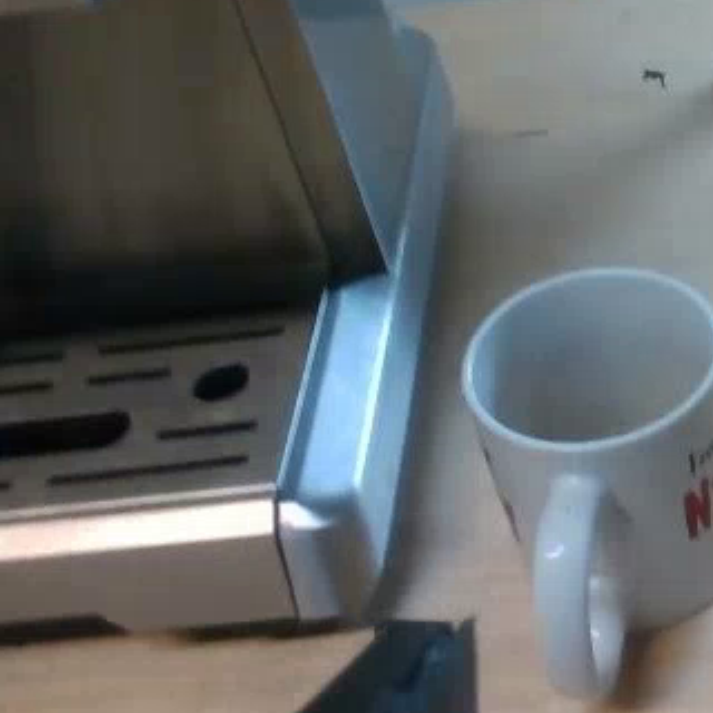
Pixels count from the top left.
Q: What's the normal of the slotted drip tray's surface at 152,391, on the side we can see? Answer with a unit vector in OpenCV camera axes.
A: x=-0.28, y=-0.72, z=-0.63
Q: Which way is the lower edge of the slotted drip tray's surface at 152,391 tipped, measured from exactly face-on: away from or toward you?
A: Toward
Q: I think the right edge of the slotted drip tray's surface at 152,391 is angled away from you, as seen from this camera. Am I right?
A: No
